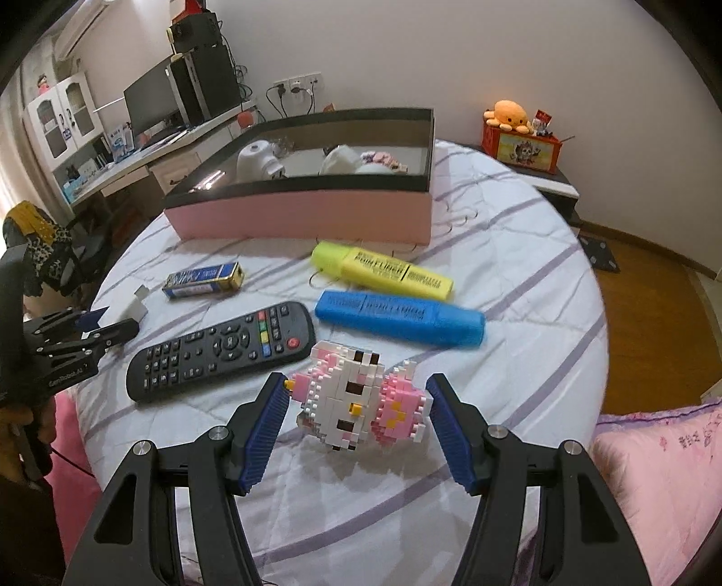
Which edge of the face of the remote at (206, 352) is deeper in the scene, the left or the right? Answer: The left edge.
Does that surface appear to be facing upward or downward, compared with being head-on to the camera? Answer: Upward.
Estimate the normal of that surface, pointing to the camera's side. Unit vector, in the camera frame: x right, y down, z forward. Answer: [-0.08, -0.67, -0.74]
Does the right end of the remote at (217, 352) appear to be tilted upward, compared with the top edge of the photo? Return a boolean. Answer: True
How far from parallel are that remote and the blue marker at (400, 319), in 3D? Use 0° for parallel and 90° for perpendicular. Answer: 36°.
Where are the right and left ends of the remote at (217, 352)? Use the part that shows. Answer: (314, 323) and (123, 380)
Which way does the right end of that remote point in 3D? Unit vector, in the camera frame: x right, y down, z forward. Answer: [0.95, -0.28, 0.16]
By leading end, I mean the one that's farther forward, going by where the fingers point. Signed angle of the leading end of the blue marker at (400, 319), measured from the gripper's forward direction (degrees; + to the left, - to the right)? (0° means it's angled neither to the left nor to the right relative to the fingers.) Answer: 69
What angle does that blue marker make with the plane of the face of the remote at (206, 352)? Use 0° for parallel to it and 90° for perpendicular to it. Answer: 4°.
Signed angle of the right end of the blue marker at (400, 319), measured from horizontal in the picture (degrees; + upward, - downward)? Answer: -9
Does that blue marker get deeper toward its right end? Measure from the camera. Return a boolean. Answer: False
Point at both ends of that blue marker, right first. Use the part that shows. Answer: (485, 332) and (314, 305)
